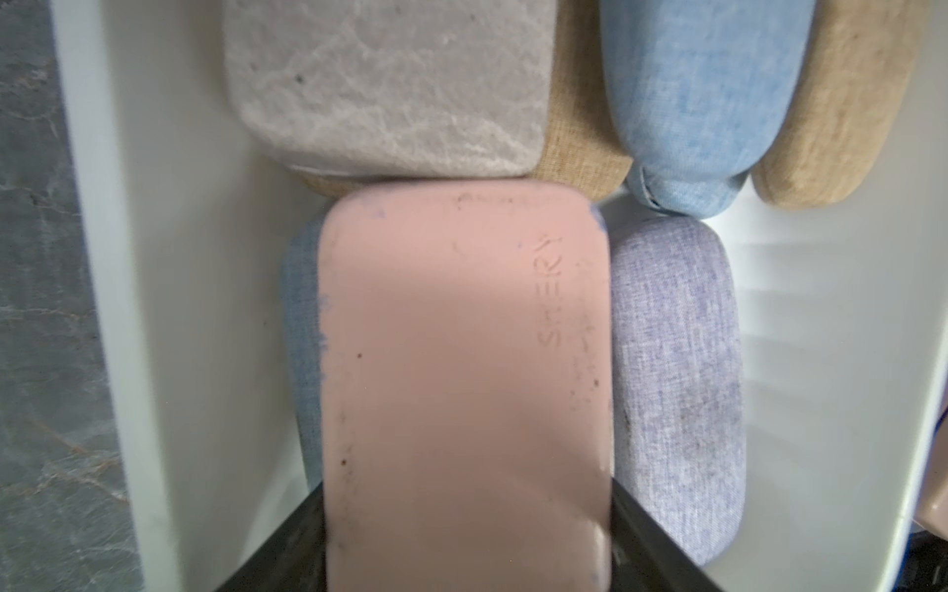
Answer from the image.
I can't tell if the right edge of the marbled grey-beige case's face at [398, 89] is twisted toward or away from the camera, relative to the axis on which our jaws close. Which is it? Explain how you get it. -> Normal (right, down, forward): (0.23, 0.17, -0.96)
Line between the fingertips: (1.00, 0.00, 0.01)
Result: away
